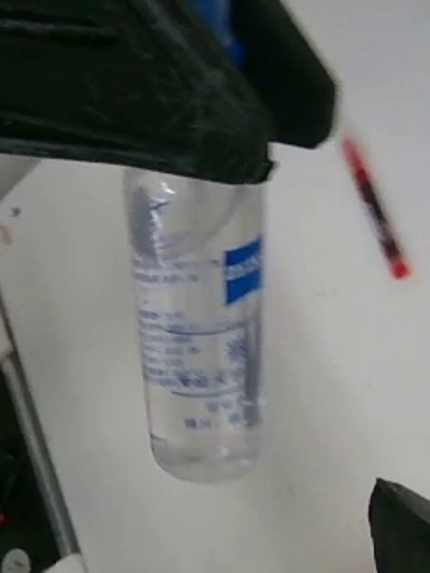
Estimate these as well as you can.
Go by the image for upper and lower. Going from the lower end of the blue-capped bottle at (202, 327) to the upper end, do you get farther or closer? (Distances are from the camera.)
Closer
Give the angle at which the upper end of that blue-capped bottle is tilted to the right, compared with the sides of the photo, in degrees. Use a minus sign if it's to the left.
-3
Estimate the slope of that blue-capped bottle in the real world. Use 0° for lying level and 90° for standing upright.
43°
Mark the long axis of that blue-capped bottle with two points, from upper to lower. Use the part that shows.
(195, 167) and (209, 482)
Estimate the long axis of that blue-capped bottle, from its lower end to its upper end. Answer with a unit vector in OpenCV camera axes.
(-0.03, -0.91, -0.42)
